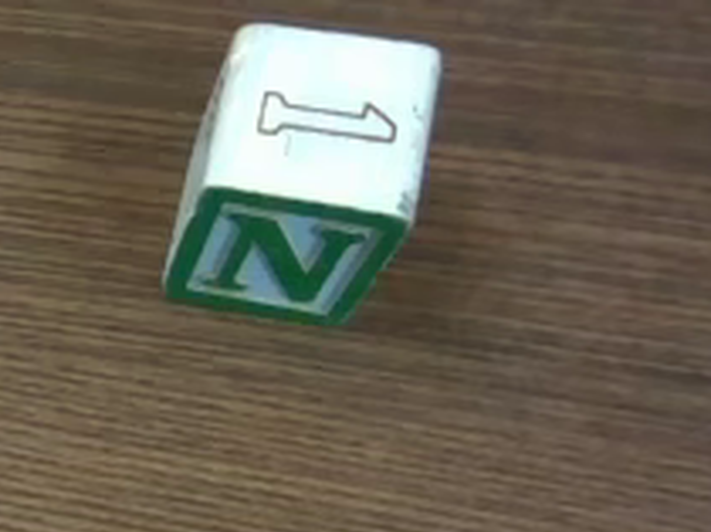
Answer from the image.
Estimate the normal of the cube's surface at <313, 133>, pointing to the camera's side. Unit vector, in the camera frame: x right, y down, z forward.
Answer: (0.28, -0.51, -0.81)
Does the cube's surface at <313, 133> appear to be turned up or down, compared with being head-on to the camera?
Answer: Up.
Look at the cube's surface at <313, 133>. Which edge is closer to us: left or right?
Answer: The left edge.
